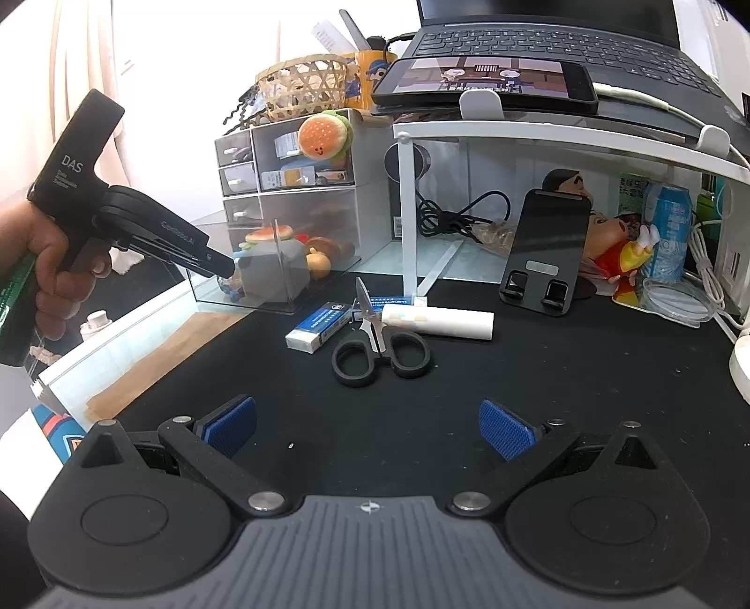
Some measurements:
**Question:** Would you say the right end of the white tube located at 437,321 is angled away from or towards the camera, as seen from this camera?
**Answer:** towards the camera

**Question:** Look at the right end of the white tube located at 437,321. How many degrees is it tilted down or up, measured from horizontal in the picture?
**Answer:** down by 8°

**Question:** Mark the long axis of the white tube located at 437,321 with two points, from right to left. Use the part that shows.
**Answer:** 493,329 and 382,313

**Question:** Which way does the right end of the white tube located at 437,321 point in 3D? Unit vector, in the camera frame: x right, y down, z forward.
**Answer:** [0.94, 0.13, -0.32]

